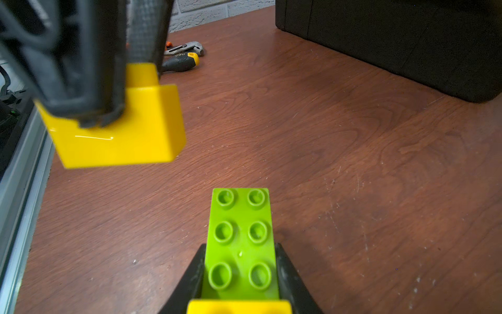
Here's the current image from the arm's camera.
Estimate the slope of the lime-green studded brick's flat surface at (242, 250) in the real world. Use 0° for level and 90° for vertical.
6°.
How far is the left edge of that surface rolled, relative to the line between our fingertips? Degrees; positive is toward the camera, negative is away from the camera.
0
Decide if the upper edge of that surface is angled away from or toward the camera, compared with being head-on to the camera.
Away from the camera.
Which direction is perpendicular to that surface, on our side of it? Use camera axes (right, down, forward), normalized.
x=0.03, y=-0.62, z=-0.79
